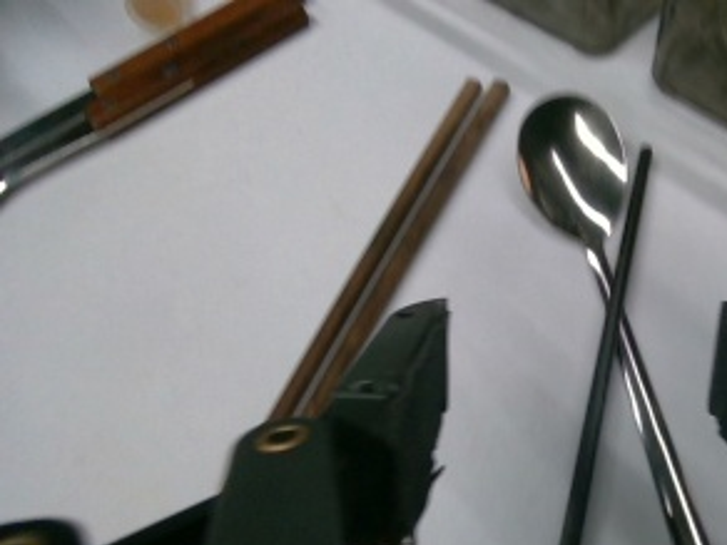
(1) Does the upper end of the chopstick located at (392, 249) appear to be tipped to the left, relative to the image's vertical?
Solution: no
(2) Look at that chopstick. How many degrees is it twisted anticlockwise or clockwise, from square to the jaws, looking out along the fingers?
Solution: clockwise by 28°
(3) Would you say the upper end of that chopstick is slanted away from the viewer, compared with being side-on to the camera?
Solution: yes
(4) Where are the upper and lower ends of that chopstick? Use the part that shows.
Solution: (493, 75) and (289, 428)
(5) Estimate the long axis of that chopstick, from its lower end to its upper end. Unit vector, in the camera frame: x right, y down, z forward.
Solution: [0.47, -0.83, 0.30]
